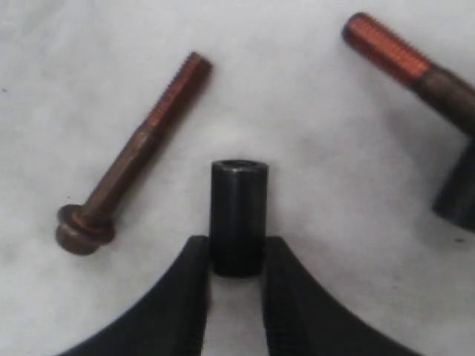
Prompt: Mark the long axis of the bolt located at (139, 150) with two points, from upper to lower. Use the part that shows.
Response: (203, 57) and (68, 251)

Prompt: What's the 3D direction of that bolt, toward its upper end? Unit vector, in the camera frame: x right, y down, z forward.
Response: [0.59, -0.79, -0.17]

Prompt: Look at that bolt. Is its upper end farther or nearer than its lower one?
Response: nearer

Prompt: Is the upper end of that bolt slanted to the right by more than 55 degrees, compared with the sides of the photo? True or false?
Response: false

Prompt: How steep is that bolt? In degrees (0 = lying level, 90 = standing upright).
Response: 4 degrees

